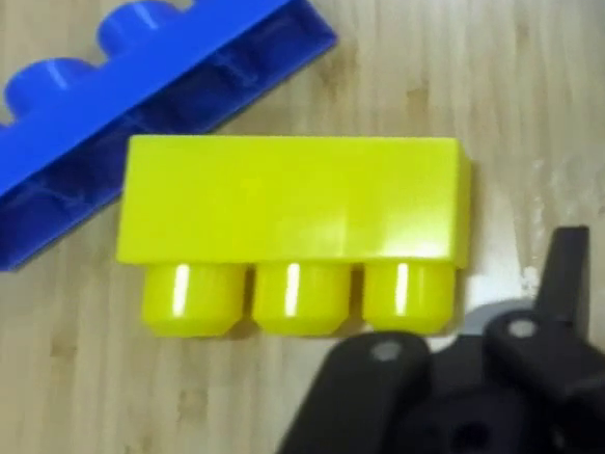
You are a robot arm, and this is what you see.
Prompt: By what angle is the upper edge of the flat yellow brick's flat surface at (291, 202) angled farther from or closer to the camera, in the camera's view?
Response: farther by 6°

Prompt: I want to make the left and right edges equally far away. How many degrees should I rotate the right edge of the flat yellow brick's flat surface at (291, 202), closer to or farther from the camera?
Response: turn it farther from the camera by 21°

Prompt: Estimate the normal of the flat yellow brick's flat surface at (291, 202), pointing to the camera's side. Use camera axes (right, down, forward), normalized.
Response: x=-0.34, y=-0.07, z=-0.94

